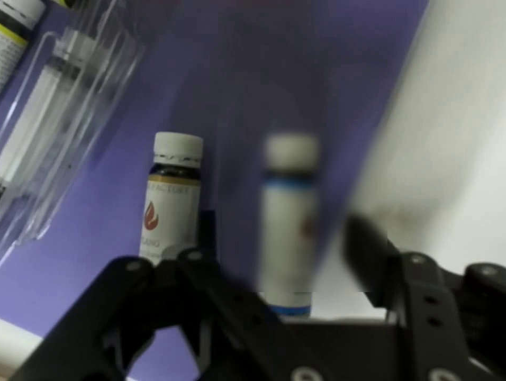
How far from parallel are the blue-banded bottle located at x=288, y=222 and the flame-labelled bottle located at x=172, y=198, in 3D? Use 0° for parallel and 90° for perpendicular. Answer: 7 deg
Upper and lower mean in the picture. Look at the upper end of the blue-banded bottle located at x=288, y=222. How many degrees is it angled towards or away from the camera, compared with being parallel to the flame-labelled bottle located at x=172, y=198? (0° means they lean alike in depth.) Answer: 7 deg towards
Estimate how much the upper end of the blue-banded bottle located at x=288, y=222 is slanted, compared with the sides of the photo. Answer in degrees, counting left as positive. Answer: -3
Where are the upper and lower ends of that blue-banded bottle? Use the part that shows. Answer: x=292, y=132 and x=283, y=314
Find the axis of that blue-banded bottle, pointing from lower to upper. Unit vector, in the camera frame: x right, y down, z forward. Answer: x=0.05, y=-1.00, z=0.01
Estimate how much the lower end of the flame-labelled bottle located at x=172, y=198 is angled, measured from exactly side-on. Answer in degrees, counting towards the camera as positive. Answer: 5
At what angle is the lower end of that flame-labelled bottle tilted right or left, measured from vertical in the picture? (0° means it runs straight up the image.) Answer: 7 deg left
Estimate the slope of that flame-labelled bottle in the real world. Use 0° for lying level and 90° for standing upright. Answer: 10 deg
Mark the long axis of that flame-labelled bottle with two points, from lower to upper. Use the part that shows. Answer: x=164, y=265 and x=180, y=133
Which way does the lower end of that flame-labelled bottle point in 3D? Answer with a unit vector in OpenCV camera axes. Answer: x=-0.09, y=0.99, z=-0.13
